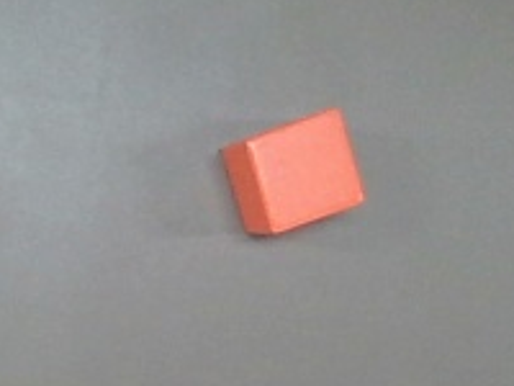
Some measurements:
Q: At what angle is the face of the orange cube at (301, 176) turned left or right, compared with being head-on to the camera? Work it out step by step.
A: Normal (right, down, forward): (0.30, 0.04, -0.95)
Result: 20° right
